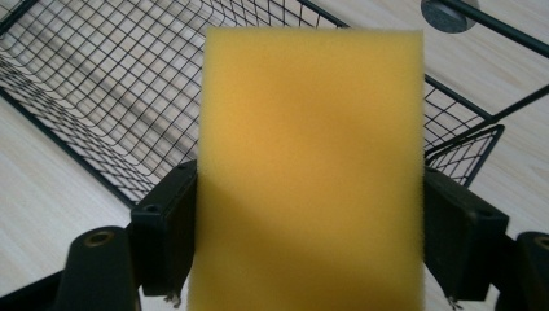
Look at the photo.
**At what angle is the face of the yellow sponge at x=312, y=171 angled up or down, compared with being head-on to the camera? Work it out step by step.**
Normal (right, down, forward): [-0.02, -0.06, -1.00]
Result: 0°

